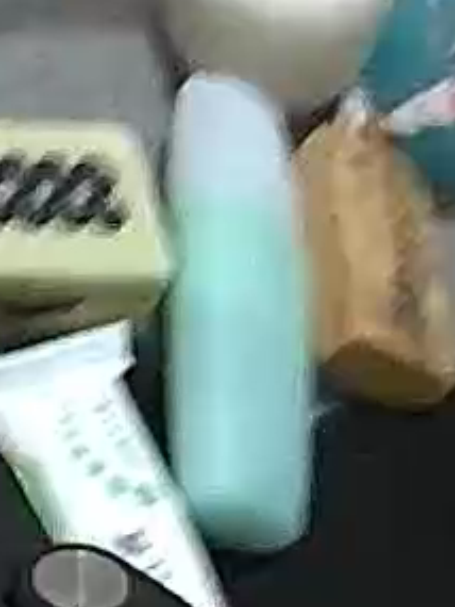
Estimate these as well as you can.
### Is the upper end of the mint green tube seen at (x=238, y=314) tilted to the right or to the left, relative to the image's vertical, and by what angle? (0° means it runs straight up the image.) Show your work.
Ends: upper (x=220, y=73); lower (x=240, y=555)
Result: to the left by 2°

